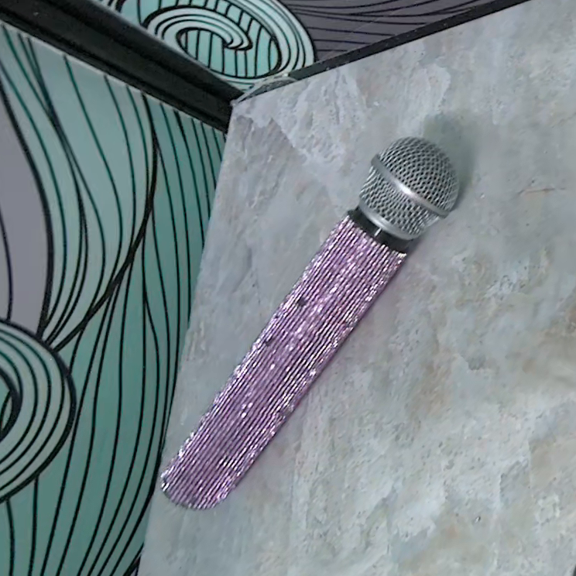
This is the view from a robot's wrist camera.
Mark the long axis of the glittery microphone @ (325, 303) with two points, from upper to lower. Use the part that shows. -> (436, 146) and (185, 506)
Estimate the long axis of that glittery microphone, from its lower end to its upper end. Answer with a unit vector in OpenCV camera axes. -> x=0.48, y=-0.78, z=-0.40
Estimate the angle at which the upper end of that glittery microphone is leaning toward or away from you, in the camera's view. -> 26° toward
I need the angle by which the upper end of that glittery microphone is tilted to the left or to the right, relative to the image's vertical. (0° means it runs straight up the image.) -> 35° right
